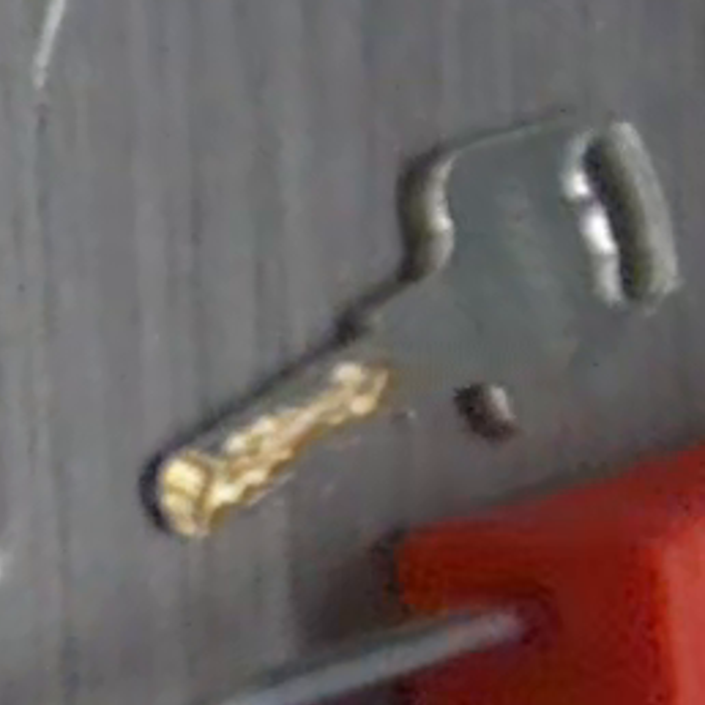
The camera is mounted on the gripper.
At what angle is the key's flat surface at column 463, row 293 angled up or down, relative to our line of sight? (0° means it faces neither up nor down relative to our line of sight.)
Up by 4°.

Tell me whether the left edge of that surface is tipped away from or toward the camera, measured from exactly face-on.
Toward.

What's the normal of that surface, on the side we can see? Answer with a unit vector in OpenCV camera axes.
[0.79, -0.02, -0.61]

